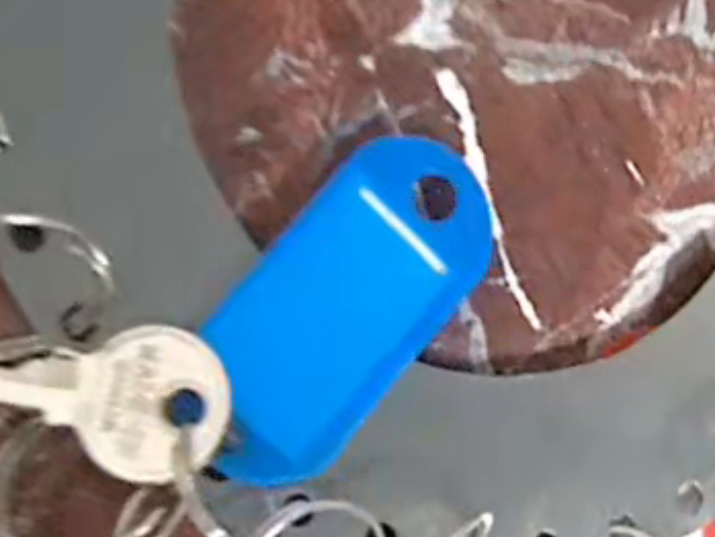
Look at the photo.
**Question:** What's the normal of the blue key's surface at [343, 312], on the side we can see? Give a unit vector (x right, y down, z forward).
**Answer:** x=0.19, y=-0.14, z=-0.97

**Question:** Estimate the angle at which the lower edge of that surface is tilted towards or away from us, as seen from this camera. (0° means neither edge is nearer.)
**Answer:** 6° towards us

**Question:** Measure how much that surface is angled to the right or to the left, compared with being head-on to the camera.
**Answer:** 10° to the right

